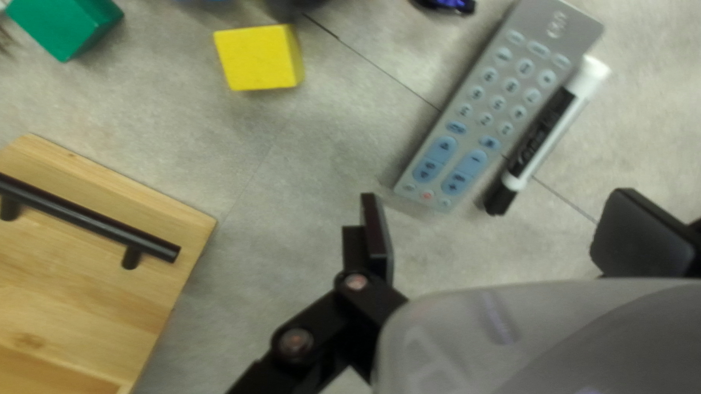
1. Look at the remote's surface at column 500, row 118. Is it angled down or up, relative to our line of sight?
Down.
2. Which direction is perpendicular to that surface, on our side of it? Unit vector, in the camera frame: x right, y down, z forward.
x=-0.12, y=0.66, z=-0.74
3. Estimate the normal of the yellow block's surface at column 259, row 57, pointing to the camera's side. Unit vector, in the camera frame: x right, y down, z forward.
x=-0.07, y=0.62, z=-0.78
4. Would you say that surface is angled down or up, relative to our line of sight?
Down.
